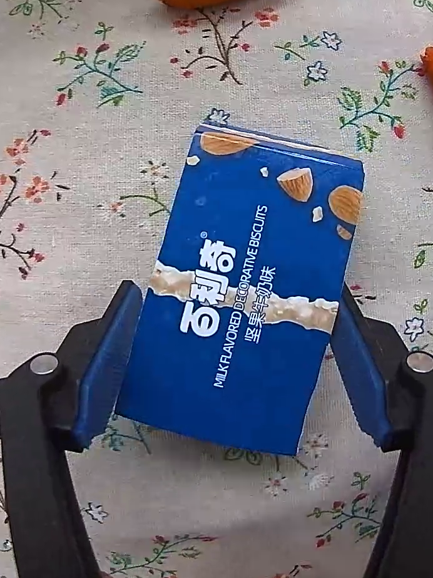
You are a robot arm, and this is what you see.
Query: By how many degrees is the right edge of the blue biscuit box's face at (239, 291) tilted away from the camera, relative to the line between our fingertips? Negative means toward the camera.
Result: -2
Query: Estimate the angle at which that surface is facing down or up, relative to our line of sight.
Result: Down by 1°
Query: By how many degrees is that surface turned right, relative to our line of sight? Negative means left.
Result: 0
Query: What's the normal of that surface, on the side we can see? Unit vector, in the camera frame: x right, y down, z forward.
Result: x=-0.06, y=0.01, z=-1.00
